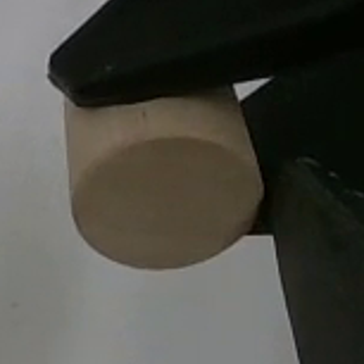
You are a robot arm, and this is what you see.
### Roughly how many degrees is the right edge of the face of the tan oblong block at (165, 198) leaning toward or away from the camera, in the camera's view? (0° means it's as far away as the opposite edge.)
8 deg away from the camera

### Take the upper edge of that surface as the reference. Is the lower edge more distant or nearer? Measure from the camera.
More distant

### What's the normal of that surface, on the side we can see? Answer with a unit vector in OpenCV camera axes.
x=0.12, y=0.67, z=-0.73

